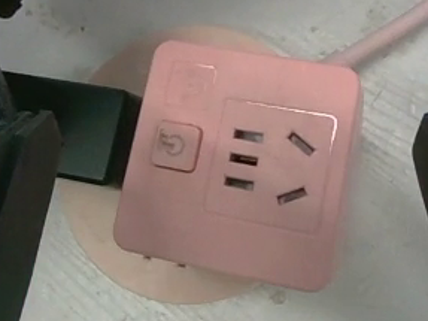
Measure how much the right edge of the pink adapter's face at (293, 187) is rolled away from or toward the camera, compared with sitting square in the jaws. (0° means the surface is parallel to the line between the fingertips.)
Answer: 10° toward the camera
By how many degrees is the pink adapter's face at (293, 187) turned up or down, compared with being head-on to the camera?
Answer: 2° up
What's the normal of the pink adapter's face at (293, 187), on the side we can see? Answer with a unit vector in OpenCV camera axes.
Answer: x=-0.22, y=-0.08, z=-0.97
